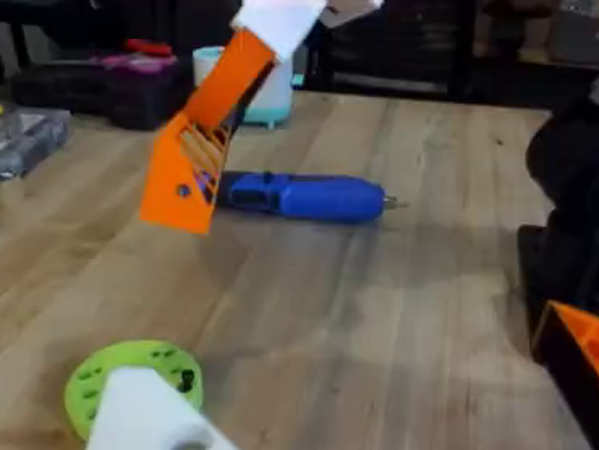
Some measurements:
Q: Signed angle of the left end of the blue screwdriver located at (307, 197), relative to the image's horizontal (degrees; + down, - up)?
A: -5
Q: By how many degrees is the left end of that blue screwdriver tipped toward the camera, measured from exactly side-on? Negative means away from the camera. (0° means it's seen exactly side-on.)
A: -8
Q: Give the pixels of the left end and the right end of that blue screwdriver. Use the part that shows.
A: (218, 190) and (399, 204)
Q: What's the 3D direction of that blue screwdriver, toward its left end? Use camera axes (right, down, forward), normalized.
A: [-0.99, -0.09, 0.14]
